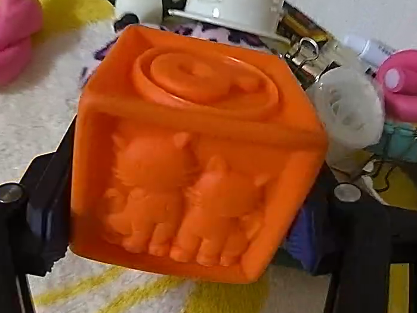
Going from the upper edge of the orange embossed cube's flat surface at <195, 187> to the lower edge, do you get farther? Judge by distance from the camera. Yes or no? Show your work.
Normal (right, down, forward): x=0.04, y=0.54, z=-0.84
Result: yes
